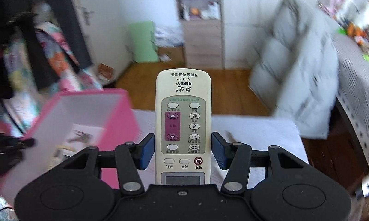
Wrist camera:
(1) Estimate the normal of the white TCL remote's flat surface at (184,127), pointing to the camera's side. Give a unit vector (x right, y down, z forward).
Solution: (0.02, -0.08, -1.00)
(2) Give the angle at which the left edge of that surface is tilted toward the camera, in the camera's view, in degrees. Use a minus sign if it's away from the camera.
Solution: 1
